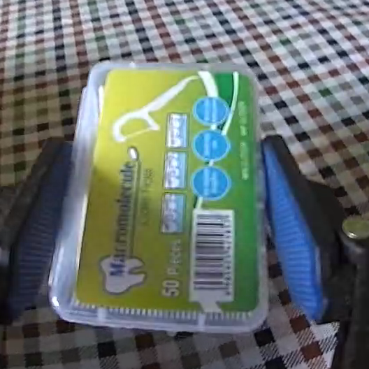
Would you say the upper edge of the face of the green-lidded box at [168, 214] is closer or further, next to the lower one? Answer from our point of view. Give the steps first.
Normal (right, down, forward): (0.03, -0.36, -0.93)
Result: Further.
